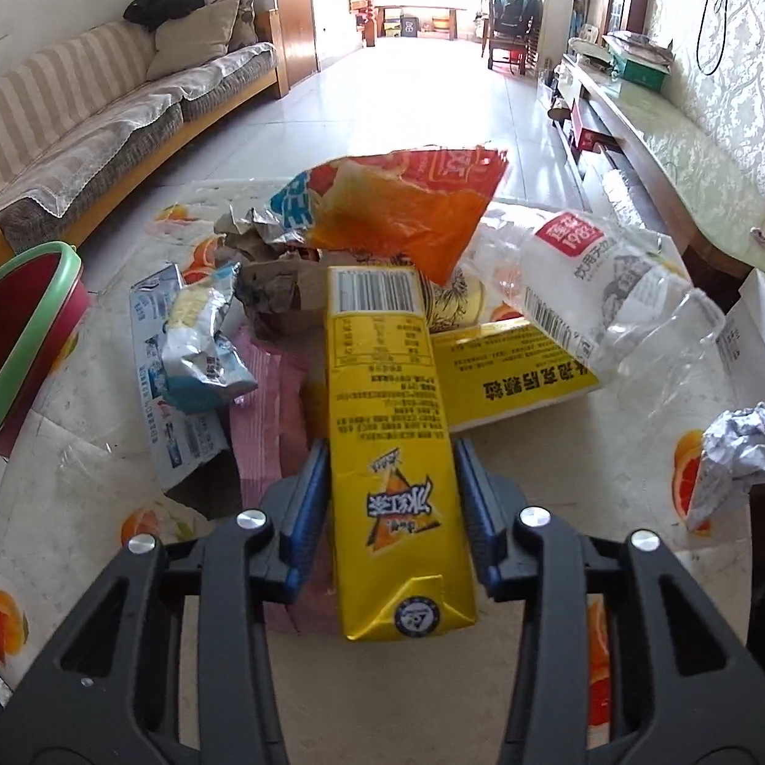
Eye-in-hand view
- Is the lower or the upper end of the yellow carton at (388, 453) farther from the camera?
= The upper end.
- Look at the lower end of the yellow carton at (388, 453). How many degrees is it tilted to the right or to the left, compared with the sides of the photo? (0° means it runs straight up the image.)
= To the right by 5°.
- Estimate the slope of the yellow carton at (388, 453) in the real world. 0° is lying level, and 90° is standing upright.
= 3°.
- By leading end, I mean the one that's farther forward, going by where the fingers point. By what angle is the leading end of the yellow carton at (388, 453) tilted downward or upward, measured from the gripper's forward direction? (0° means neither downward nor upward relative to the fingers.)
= Upward by 43°.
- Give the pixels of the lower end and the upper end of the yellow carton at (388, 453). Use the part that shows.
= (407, 638) and (371, 264)
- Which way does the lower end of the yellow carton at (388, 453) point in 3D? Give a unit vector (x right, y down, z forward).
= x=0.08, y=0.89, z=-0.46
